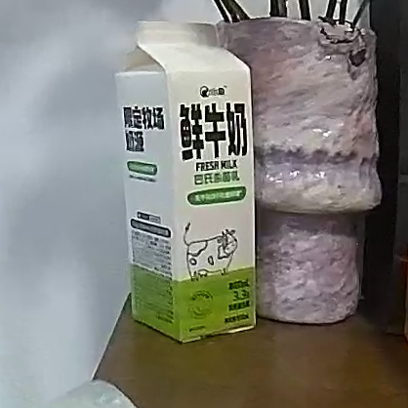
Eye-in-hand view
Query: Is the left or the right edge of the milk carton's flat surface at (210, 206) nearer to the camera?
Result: Left
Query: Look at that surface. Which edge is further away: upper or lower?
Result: Lower
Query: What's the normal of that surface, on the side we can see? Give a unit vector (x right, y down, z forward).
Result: [0.57, 0.12, -0.81]
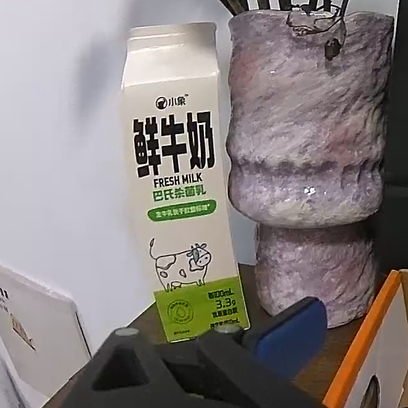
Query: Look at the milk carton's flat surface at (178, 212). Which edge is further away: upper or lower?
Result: Lower
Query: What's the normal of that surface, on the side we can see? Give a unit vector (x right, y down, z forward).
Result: [0.04, 0.30, -0.95]
